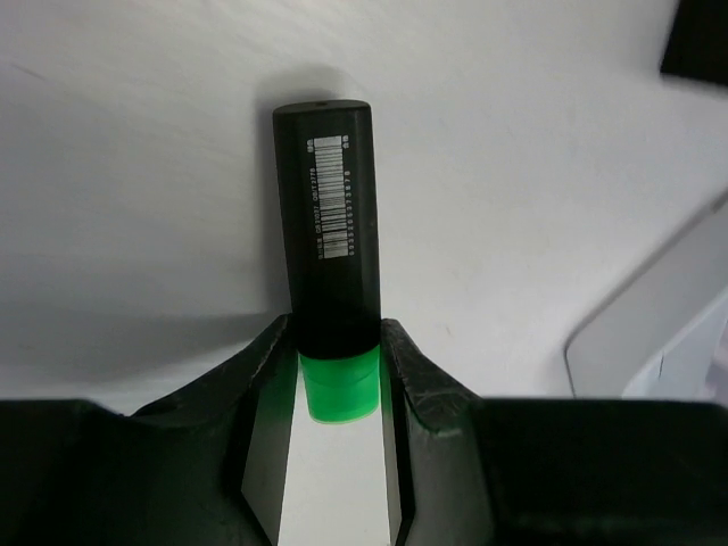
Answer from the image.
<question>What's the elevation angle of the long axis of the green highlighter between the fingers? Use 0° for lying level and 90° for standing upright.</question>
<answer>12 degrees</answer>
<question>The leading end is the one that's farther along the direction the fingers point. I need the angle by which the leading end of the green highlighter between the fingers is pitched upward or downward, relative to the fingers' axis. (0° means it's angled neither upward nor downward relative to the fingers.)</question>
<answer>66 degrees upward</answer>
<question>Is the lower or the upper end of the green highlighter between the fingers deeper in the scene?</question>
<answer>the lower end</answer>
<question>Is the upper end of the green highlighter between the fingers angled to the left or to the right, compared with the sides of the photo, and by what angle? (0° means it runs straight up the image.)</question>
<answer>4 degrees to the left</answer>
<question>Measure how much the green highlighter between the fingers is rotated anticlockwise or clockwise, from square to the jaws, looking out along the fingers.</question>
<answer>3 degrees anticlockwise</answer>
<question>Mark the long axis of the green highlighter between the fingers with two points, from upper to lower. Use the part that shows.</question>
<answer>321,101 and 345,422</answer>
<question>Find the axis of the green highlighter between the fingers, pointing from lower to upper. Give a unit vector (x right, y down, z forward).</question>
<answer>(-0.04, -0.90, -0.43)</answer>
